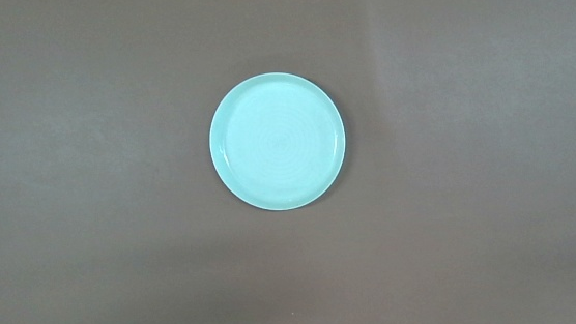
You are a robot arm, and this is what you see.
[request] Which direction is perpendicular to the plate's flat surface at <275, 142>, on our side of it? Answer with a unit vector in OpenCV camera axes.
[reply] x=-0.14, y=0.02, z=-0.99
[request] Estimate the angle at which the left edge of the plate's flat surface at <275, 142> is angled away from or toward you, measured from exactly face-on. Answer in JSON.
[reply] {"direction": "away", "degrees": 10}
